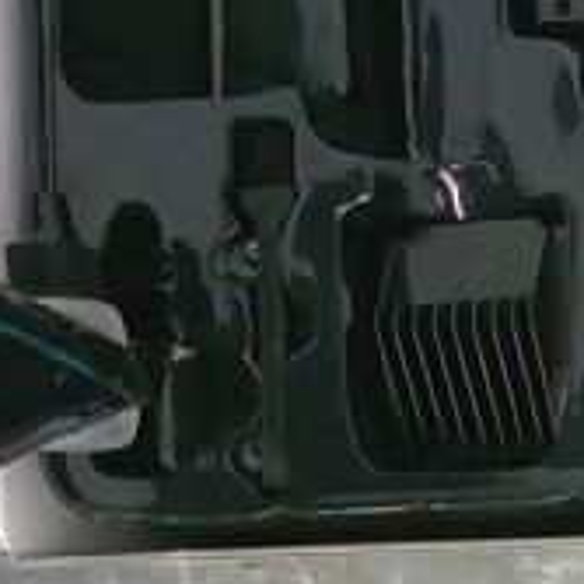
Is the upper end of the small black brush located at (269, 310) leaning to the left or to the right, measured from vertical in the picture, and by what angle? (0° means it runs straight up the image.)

3° left

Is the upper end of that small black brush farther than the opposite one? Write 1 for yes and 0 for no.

1

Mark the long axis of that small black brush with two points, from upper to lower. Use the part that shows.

(260, 120) and (277, 491)

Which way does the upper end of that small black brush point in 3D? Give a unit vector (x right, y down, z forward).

x=0.01, y=-0.97, z=0.24

